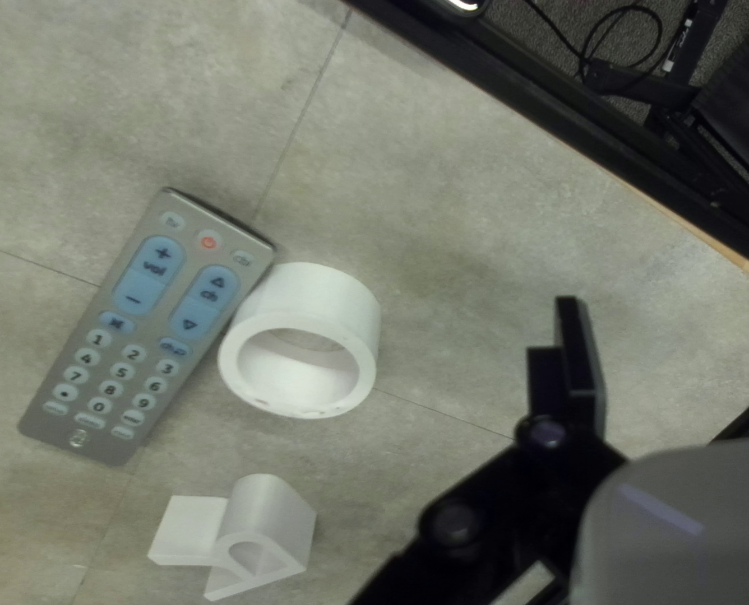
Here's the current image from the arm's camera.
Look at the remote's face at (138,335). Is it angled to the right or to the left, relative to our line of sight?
To the left
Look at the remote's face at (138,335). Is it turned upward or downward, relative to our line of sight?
Downward
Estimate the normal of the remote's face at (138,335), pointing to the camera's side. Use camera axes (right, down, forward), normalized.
(-0.07, 0.52, -0.85)
